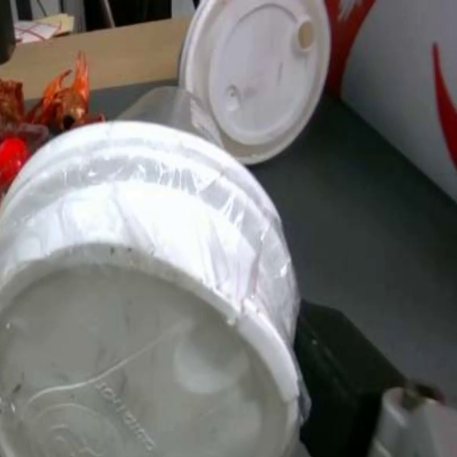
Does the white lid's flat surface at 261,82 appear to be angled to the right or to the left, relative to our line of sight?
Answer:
To the right.
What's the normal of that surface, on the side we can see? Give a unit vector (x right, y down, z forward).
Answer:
x=0.31, y=0.34, z=-0.89
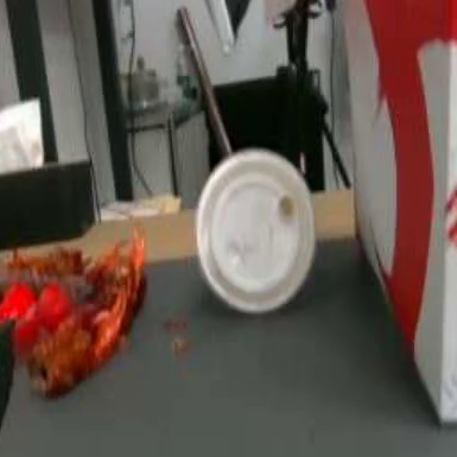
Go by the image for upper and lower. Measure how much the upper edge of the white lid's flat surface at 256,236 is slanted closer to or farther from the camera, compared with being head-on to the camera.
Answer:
1 deg closer to the camera.
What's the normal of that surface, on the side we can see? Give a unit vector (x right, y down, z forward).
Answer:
x=-0.02, y=0.00, z=-1.00
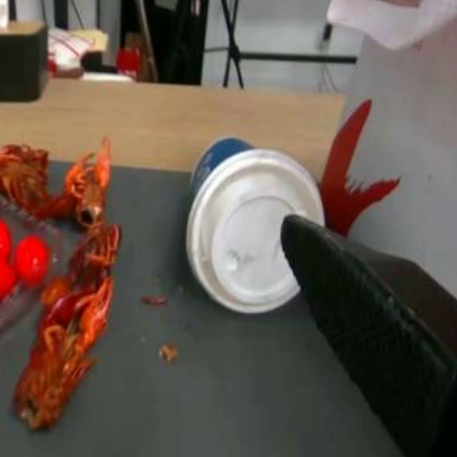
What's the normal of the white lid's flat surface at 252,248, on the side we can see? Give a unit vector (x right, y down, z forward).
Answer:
x=0.23, y=0.34, z=-0.91
